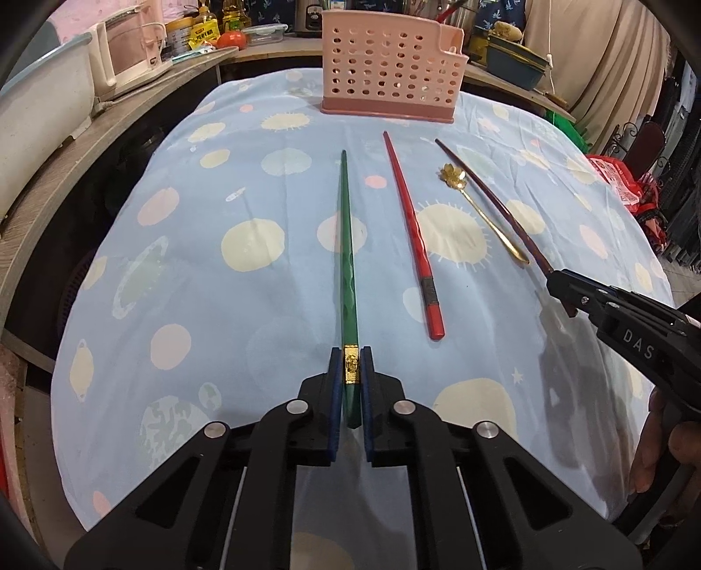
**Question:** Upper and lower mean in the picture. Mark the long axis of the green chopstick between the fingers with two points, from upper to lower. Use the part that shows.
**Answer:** (343, 150) and (353, 428)

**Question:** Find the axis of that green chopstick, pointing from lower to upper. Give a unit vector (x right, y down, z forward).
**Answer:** [-0.03, -0.80, 0.60]

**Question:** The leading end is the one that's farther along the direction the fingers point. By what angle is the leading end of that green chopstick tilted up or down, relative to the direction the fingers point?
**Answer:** up by 38 degrees

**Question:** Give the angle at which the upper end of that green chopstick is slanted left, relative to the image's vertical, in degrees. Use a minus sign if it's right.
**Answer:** 2

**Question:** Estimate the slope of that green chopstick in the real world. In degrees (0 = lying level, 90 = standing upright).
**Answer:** 5 degrees

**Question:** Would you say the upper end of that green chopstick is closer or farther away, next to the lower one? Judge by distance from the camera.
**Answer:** farther away

